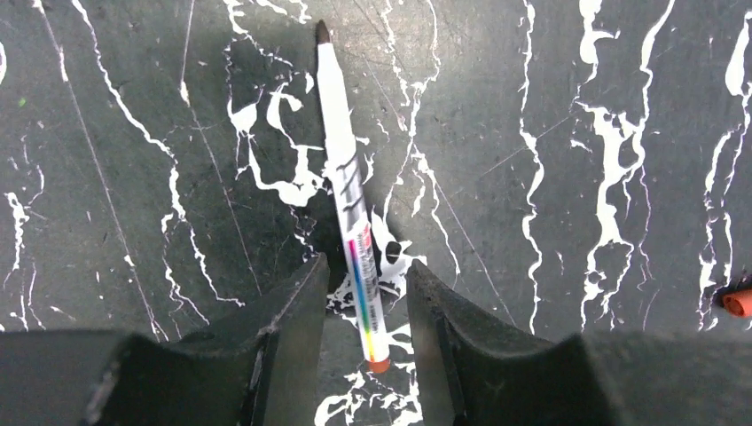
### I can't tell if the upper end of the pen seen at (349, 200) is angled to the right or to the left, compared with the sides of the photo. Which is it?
To the left

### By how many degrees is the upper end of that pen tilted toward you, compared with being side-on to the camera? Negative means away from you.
18

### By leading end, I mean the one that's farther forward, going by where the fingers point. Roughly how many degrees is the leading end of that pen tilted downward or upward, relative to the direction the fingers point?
58 degrees upward

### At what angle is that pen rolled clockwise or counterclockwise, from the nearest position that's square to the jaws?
10 degrees counterclockwise

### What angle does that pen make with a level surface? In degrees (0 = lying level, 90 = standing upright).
4 degrees

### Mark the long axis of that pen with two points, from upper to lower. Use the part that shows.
(319, 21) and (379, 372)

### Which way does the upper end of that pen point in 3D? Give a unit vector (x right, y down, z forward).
(-0.14, -0.95, -0.29)

